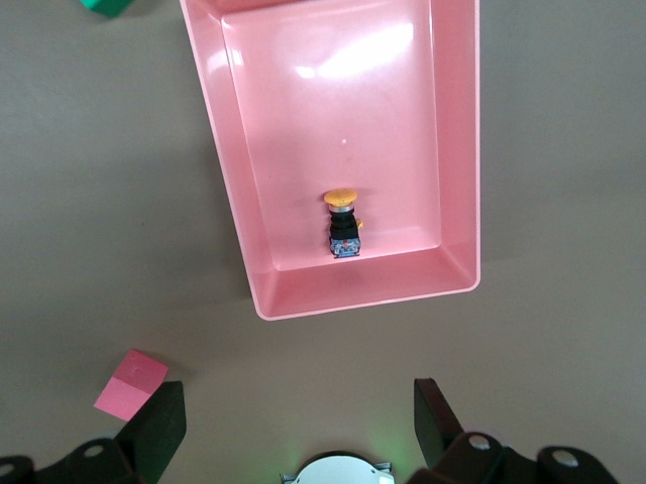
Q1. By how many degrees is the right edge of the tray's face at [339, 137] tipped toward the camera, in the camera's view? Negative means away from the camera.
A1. -4

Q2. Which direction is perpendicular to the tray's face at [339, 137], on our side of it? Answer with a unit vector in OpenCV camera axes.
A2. x=0.03, y=0.38, z=-0.92

